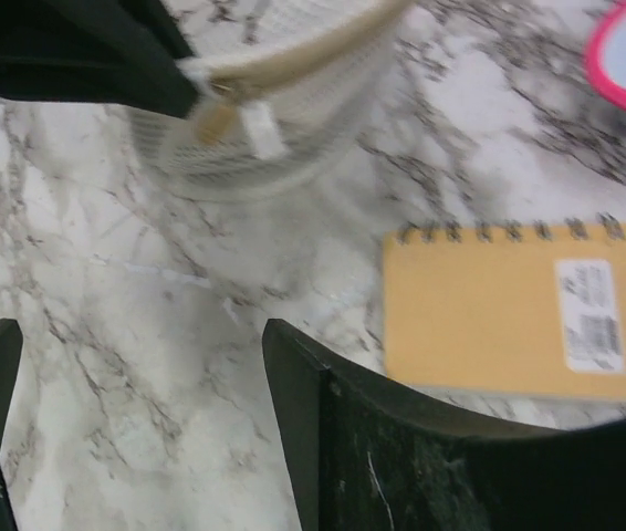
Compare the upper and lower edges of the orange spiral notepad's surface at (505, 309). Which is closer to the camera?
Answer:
lower
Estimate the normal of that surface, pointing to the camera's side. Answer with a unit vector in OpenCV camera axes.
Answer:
(-0.09, -0.28, -0.95)
